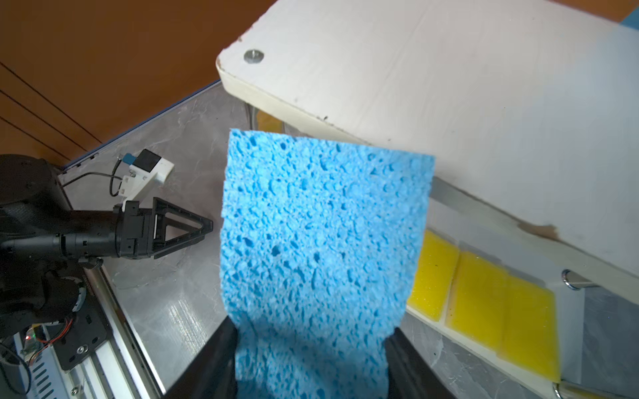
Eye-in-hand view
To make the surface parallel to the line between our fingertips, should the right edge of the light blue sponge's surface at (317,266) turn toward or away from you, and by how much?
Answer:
turn it 7° away from me
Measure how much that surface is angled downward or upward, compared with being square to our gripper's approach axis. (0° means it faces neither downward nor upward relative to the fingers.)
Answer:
27° up
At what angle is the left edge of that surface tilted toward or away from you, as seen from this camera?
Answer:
5° away
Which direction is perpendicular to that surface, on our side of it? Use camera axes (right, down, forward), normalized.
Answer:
[-0.07, 0.02, -1.00]
